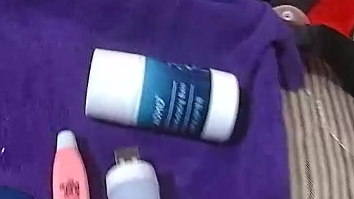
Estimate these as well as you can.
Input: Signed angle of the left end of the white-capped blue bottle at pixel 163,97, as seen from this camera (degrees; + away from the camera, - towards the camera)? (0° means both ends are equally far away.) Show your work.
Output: Ends: left 87,82; right 238,113
Axis, right to left (right, down, forward): [-0.98, -0.19, -0.11]
Result: -5
